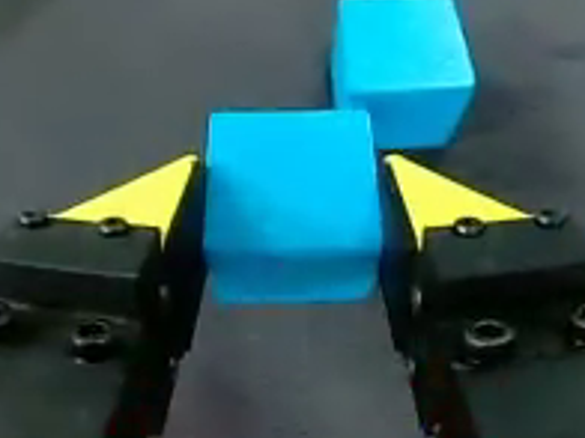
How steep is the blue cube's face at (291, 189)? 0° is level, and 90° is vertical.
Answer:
4 degrees
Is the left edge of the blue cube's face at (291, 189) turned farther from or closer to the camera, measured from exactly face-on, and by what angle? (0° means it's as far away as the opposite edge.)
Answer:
0 degrees
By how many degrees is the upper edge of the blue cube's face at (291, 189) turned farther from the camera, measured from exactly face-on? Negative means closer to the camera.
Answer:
28
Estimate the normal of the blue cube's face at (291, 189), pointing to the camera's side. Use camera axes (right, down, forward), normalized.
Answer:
(0.01, -0.43, -0.90)
